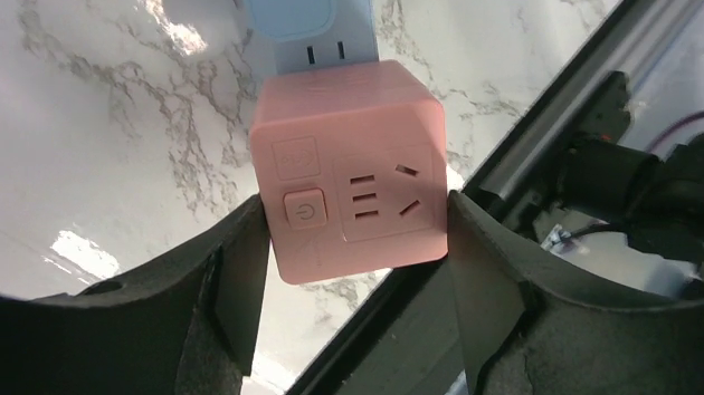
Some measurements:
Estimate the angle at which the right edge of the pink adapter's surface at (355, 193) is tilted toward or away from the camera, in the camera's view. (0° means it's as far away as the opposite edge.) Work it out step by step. Normal (right, down, forward): x=0.11, y=0.39, z=-0.91
Result: Away from the camera by 8°
